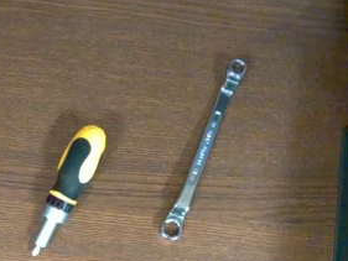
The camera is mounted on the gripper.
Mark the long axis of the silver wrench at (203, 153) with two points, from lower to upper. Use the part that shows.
(168, 239) and (239, 59)
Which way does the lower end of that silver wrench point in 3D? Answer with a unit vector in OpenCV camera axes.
[-0.34, 0.89, -0.31]
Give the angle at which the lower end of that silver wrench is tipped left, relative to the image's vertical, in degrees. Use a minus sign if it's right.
22
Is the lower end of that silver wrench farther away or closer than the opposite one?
Closer.
